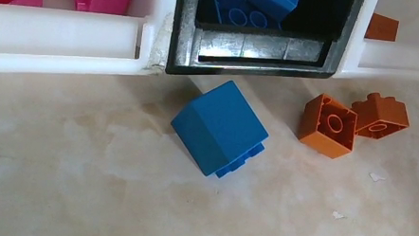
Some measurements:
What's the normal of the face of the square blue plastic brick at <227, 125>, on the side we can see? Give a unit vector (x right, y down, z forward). x=0.38, y=-0.37, z=-0.85
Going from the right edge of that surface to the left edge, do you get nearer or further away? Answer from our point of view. nearer
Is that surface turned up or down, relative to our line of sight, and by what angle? 23 degrees up
